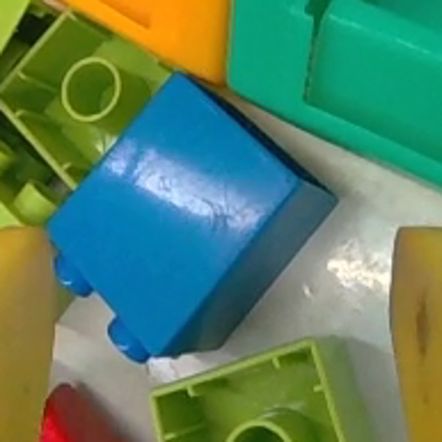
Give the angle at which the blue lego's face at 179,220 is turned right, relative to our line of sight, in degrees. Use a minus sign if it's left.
-20
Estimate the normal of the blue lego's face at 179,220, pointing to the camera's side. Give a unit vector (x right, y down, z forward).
(-0.30, -0.05, -0.95)
